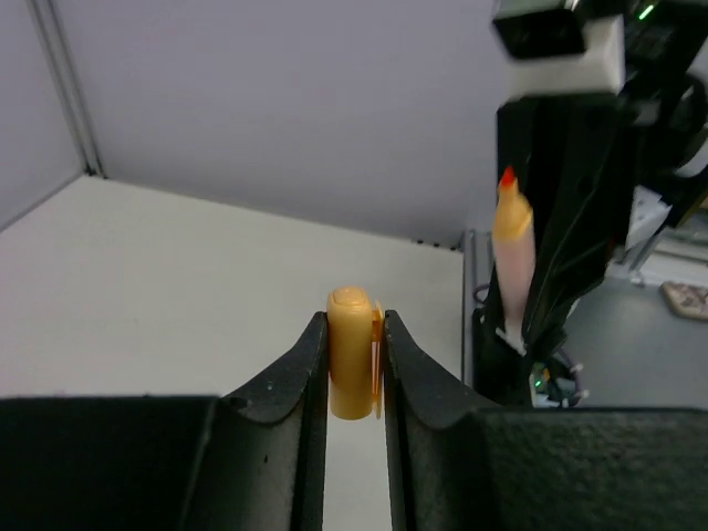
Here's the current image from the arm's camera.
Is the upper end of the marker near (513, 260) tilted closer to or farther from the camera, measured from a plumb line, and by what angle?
2 degrees closer
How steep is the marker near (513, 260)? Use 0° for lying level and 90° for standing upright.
71 degrees
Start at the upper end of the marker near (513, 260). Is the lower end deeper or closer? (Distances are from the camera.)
deeper
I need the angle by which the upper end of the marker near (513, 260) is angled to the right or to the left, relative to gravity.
19 degrees left
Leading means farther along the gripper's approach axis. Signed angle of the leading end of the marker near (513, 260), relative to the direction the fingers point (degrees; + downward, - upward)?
-73
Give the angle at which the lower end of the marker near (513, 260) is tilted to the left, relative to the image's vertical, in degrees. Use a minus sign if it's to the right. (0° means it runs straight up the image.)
0
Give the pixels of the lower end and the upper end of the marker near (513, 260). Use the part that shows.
(513, 354) and (512, 167)
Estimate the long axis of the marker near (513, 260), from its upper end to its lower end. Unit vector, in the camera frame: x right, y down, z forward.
[0.20, 0.83, 0.53]
